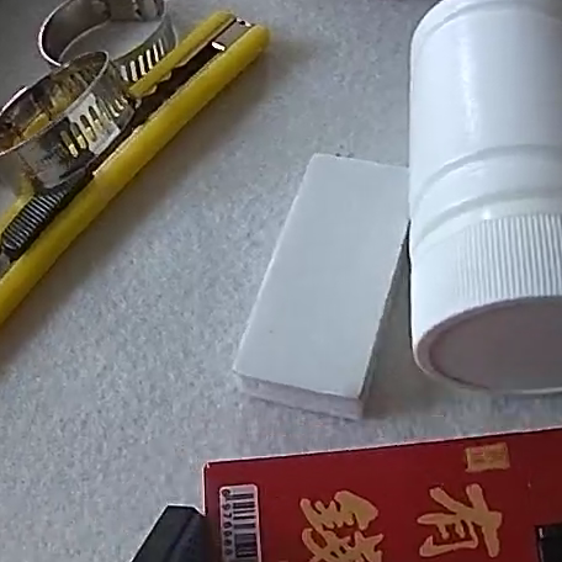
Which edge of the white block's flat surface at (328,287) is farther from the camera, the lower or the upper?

The upper edge

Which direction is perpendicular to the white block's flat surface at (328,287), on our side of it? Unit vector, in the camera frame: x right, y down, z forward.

(-0.15, -0.52, -0.84)

